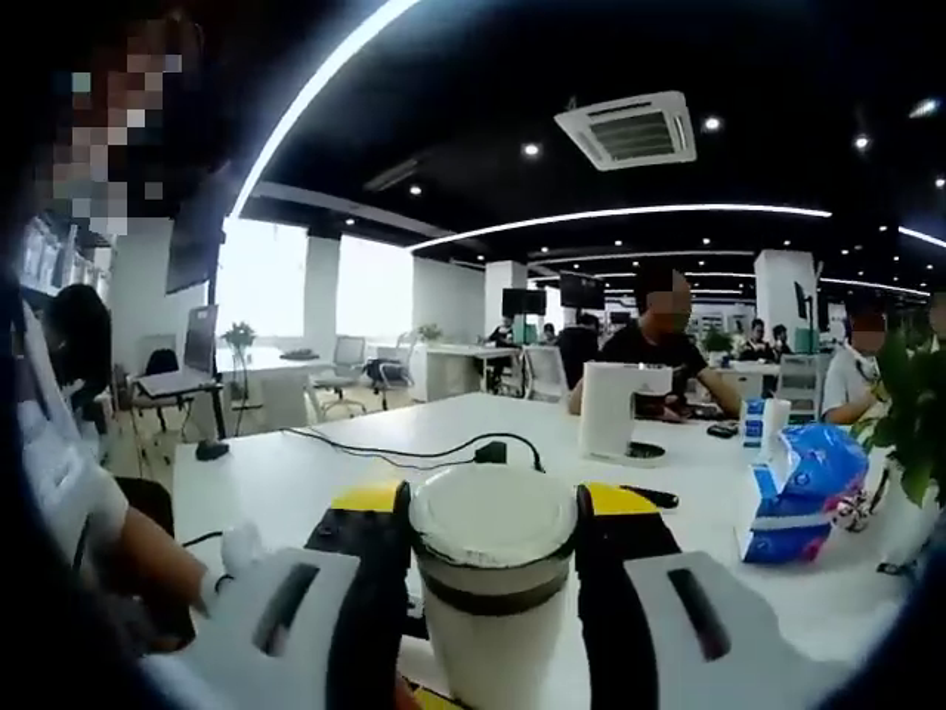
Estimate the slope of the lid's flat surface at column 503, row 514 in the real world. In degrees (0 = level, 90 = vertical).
18°
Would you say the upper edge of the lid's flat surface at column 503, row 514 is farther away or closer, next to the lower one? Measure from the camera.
farther away
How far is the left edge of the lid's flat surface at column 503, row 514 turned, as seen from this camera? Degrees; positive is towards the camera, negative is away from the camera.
4
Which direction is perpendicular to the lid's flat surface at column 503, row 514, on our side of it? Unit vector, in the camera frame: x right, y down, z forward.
(0.01, -0.93, -0.37)
